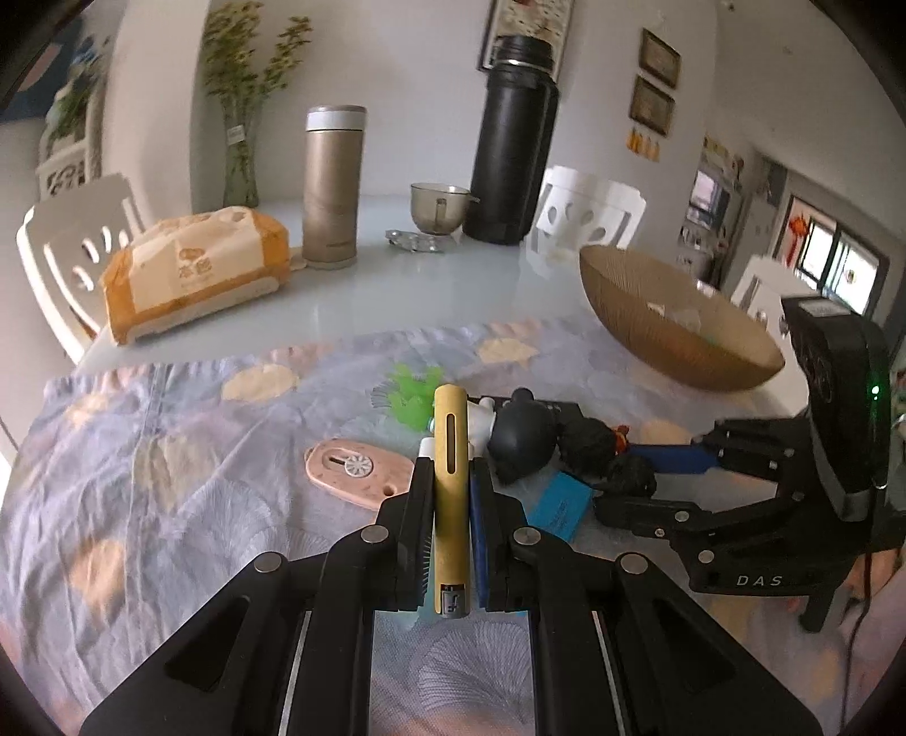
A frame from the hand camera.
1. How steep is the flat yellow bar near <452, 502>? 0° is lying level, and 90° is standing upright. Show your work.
Ends: lower <451, 618>; upper <452, 384>
Axis, upper to lower (right, down, forward): [0.00, 0.95, -0.32]
Up: [0.17, -0.80, -0.58]
Result: 35 deg.
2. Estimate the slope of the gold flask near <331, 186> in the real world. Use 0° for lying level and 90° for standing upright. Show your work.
Ends: lower <331, 268>; upper <337, 105>
Axis, upper to lower (right, down, forward): [-0.12, 0.81, 0.57]
Up: [0.17, -0.80, -0.58]
Result: 88 deg.
